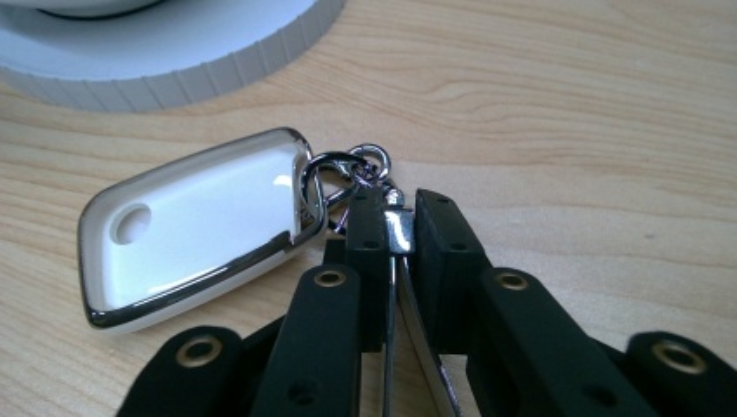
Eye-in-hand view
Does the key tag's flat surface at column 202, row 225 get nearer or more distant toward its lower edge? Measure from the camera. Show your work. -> Normal (right, down, forward): (0.03, -0.40, -0.91)
Result: Nearer
